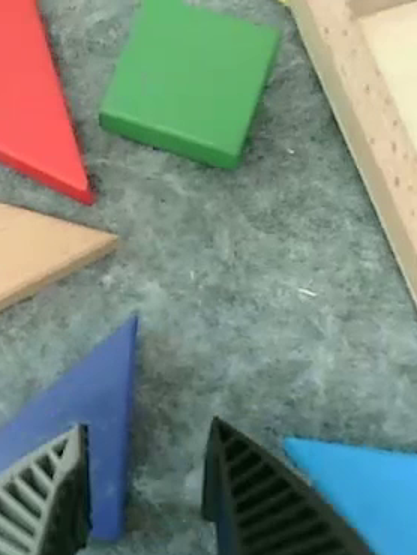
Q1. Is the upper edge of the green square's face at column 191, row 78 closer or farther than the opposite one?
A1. Farther

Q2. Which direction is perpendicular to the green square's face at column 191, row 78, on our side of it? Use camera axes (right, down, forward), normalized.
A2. [0.06, -0.34, -0.94]

